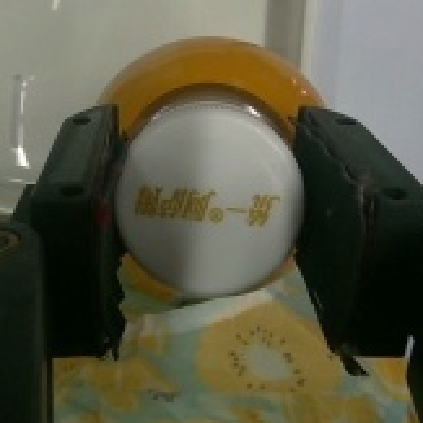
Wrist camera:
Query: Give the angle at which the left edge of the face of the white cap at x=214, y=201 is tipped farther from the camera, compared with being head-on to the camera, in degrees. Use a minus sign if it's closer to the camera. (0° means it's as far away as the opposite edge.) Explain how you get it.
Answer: Normal (right, down, forward): x=0.05, y=0.24, z=-0.97
Result: -3
